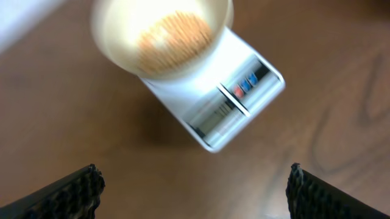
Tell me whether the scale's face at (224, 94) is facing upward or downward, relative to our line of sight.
Up.

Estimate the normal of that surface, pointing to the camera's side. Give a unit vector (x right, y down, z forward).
x=-0.07, y=-0.21, z=-0.98

